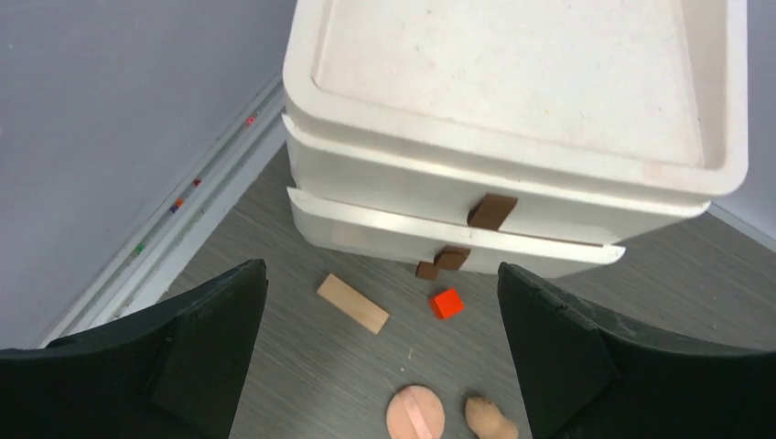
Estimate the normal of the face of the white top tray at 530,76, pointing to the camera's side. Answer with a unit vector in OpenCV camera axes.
[0.16, -0.29, -0.94]
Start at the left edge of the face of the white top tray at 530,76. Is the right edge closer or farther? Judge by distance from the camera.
Farther.
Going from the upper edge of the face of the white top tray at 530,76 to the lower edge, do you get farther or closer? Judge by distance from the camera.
Closer.
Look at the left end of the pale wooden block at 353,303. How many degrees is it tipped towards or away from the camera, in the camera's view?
0 degrees.
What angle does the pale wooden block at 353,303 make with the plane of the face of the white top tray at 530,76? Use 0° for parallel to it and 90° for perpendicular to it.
1 degree.
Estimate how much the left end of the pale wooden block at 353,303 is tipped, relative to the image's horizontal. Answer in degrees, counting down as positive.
-35
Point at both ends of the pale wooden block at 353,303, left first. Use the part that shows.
322,282 and 383,325
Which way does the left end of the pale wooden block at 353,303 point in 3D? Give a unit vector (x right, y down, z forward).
[-0.82, -0.57, 0.05]
